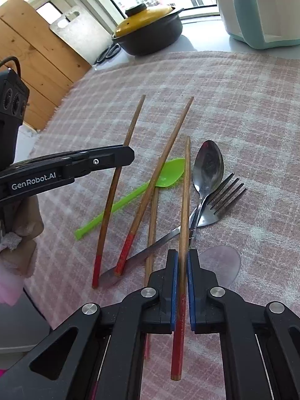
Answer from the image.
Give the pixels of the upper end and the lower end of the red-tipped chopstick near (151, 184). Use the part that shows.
(192, 97) and (116, 275)
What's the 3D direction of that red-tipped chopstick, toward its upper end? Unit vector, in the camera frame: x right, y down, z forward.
[0.38, -0.92, 0.14]
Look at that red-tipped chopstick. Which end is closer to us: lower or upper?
Lower.
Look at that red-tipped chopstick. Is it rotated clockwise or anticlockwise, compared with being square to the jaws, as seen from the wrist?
Clockwise.
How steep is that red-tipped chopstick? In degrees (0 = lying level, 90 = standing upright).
1 deg.
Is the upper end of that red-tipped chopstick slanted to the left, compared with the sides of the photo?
Nope.
